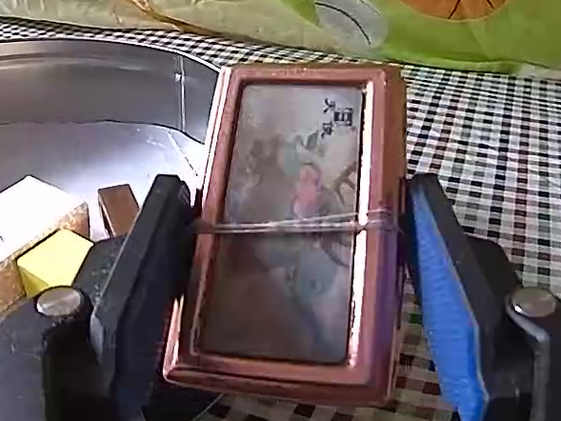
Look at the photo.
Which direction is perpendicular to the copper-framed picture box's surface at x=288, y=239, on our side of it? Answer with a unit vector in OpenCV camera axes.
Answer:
[-0.16, -0.36, -0.92]
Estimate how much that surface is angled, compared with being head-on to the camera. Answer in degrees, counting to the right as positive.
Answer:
-9
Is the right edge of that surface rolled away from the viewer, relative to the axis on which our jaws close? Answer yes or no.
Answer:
No
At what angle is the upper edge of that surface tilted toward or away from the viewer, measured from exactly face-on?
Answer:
19 deg away
